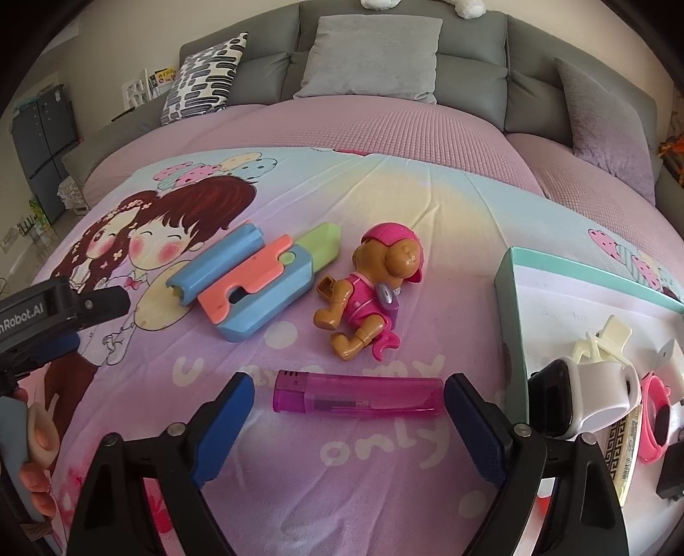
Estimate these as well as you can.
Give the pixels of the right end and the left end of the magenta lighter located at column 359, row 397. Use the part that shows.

column 444, row 398 and column 274, row 389

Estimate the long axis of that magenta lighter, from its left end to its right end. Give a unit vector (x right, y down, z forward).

[1.00, 0.07, -0.02]

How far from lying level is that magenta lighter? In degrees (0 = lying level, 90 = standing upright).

4°

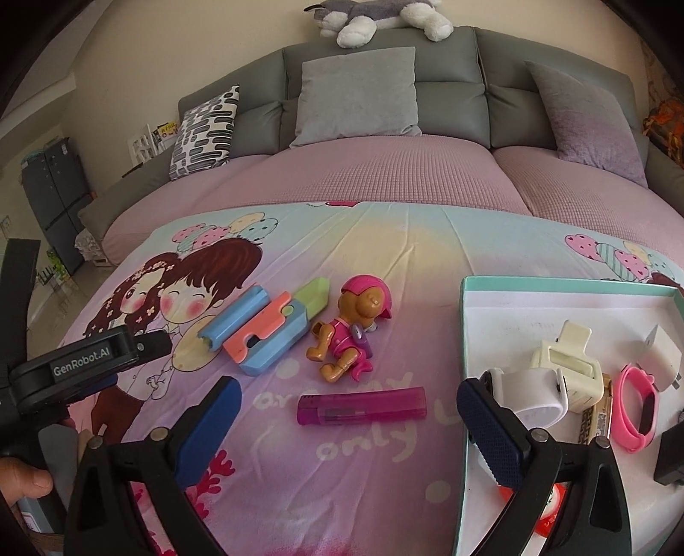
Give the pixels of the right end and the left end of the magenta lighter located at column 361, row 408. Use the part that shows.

column 425, row 401 and column 297, row 411

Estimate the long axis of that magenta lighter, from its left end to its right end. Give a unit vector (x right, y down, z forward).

[0.98, -0.13, -0.14]

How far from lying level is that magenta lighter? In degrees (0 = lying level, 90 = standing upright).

1°

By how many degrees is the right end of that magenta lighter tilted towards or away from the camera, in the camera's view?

Towards the camera by 7°

